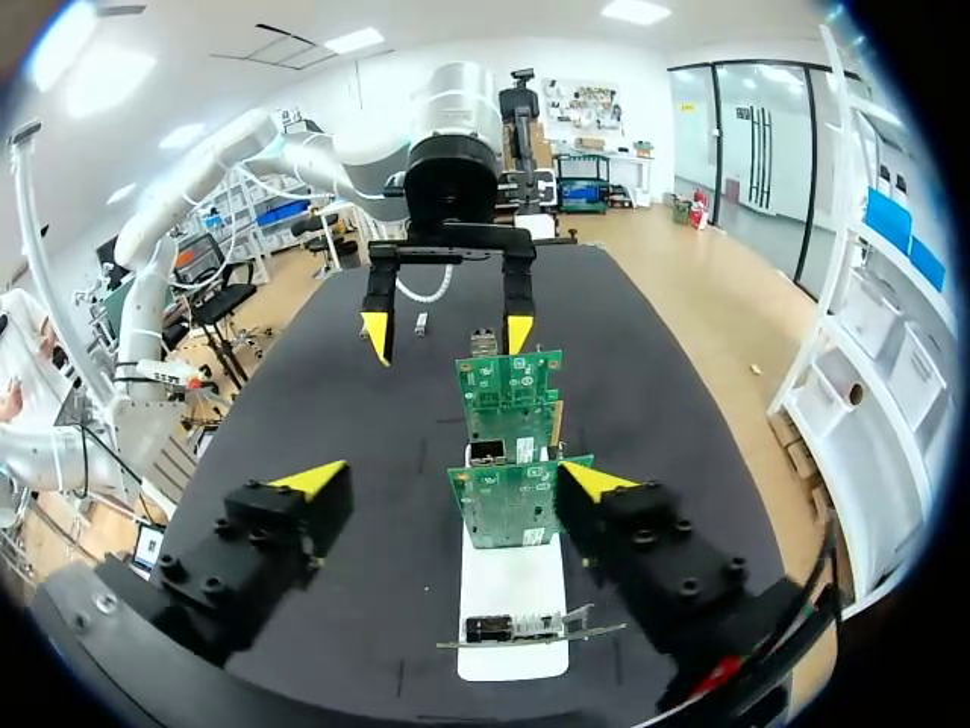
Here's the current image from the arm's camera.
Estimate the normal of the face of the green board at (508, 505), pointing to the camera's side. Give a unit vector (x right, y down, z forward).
(0.04, 0.64, -0.77)

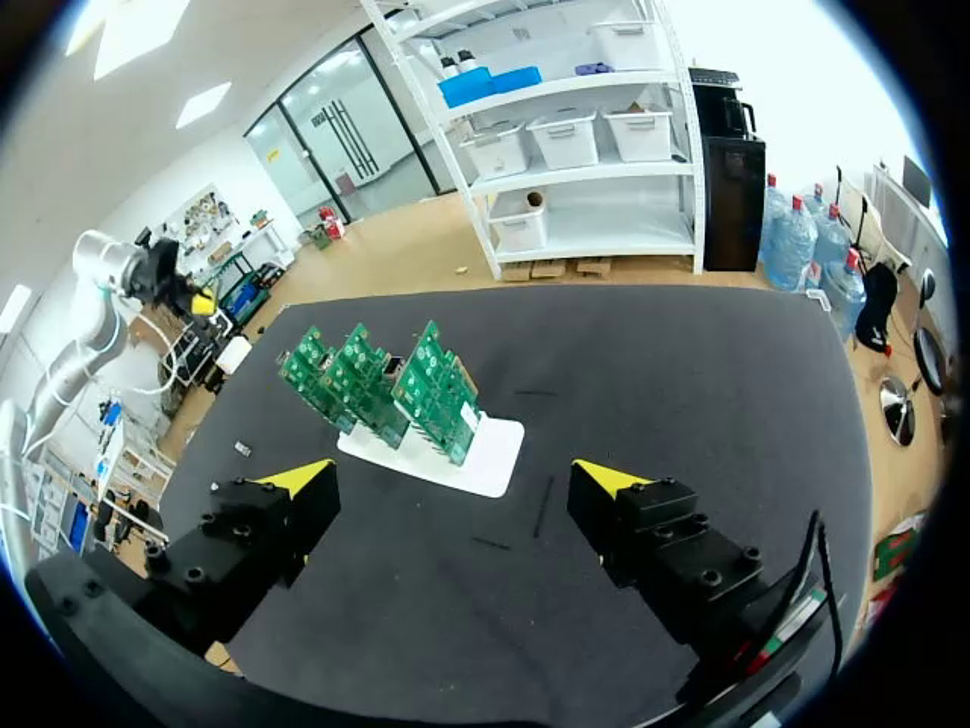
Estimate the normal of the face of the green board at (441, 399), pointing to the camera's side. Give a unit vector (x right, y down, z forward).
(0.90, 0.08, -0.43)

